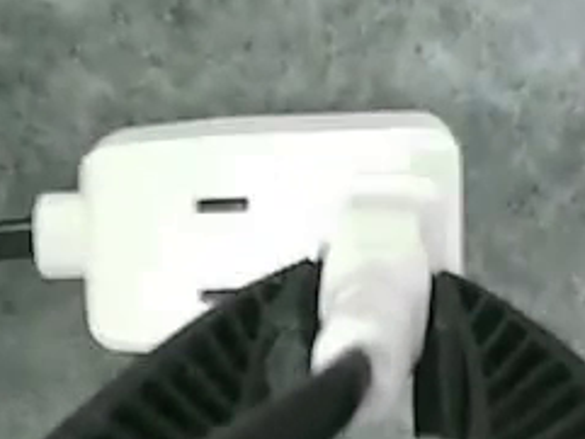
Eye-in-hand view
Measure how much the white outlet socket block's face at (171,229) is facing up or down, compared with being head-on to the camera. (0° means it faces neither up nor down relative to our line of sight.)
Down by 8°.
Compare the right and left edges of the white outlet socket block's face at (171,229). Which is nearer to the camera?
Right.
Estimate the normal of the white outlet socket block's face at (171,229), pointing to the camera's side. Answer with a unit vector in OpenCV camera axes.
[-0.15, 0.13, -0.98]
